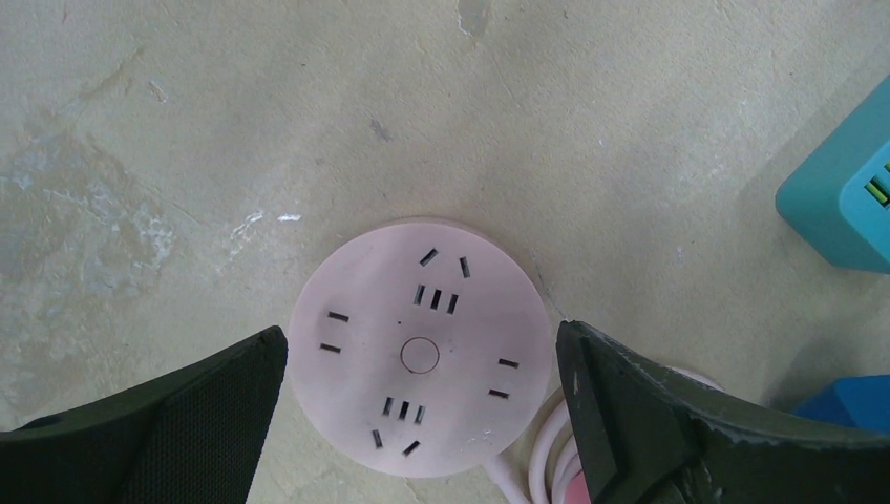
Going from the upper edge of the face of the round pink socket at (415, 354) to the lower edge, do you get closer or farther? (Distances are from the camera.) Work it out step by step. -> Normal (right, down, forward): x=-0.01, y=0.13, z=-0.99
Result: Farther
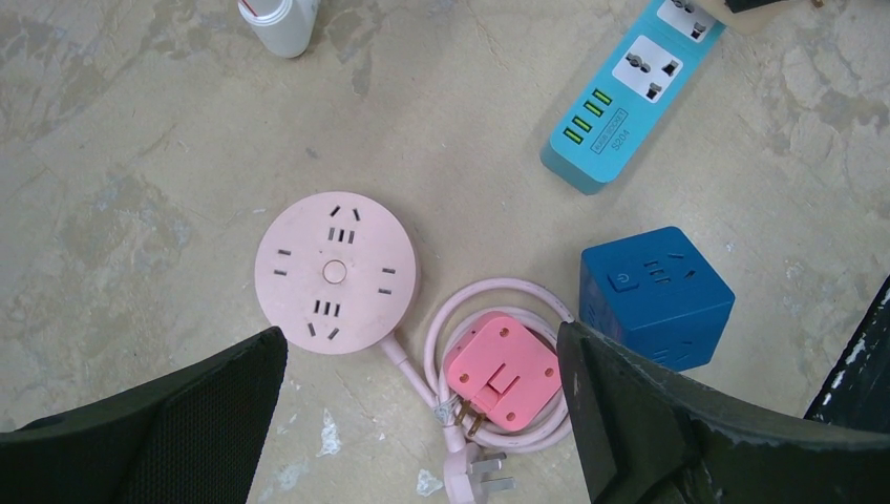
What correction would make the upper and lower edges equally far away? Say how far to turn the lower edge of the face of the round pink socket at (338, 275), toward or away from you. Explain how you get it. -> Normal (right, down, forward): x=-0.04, y=-0.10, z=-0.99
Result: Turn it 3° away from me
